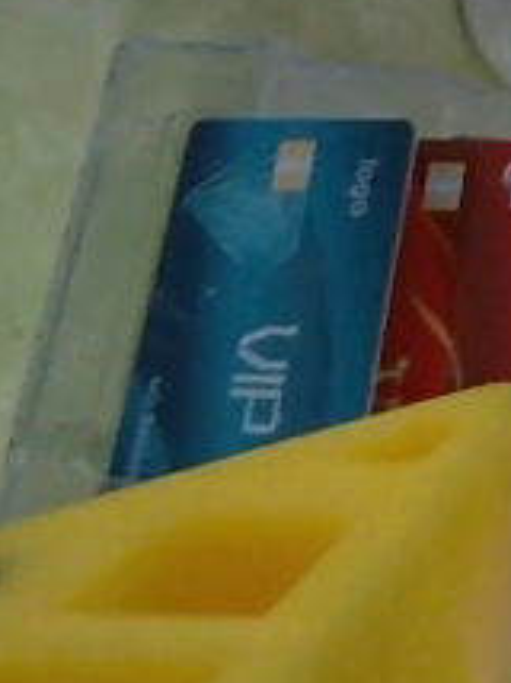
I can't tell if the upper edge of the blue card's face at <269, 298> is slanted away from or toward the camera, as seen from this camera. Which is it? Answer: away
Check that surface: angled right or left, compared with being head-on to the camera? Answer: left
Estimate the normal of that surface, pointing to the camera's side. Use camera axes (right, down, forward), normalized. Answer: x=-0.56, y=-0.12, z=-0.82
